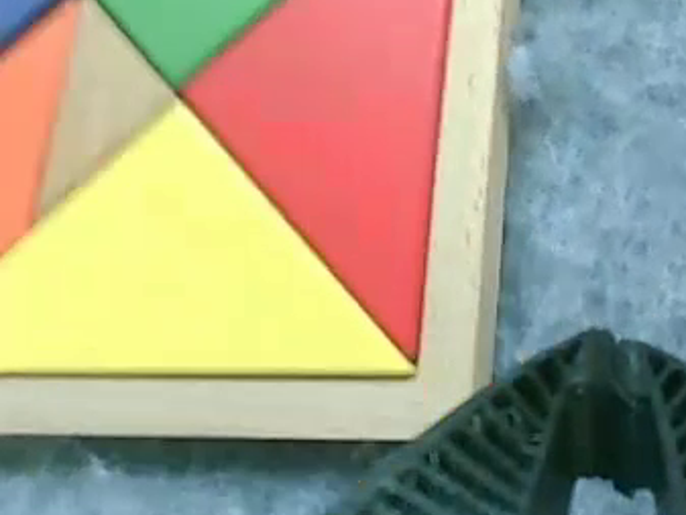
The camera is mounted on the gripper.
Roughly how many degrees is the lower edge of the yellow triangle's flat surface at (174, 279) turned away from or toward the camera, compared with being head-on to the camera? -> toward the camera by 14 degrees
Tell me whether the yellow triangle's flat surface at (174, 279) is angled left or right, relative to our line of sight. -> left
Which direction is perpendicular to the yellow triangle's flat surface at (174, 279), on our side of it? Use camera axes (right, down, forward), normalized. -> (-0.46, -0.21, -0.86)
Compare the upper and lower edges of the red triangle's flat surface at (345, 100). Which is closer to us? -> the lower edge
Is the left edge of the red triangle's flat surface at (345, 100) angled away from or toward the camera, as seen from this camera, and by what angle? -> away from the camera by 27 degrees
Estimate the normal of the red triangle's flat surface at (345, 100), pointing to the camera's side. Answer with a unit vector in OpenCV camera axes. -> (-0.44, -0.22, -0.87)
